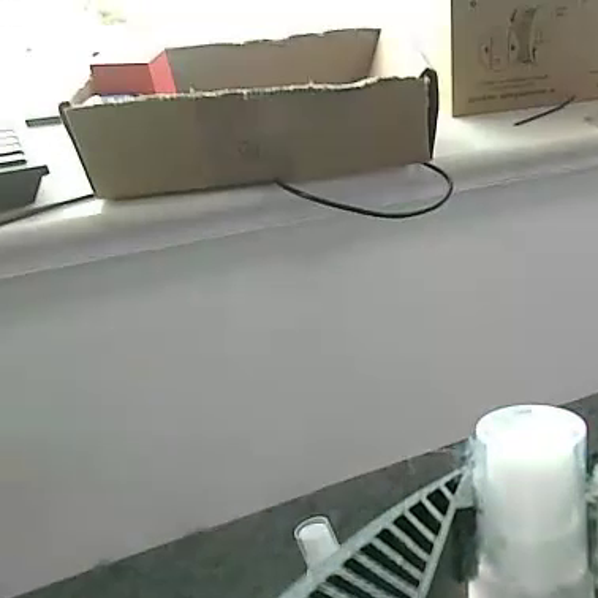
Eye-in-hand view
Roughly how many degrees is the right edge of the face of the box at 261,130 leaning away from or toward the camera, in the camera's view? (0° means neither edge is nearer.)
0°
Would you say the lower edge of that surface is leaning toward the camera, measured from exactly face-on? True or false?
false
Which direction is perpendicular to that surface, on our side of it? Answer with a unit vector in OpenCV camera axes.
(0.05, 0.64, -0.77)
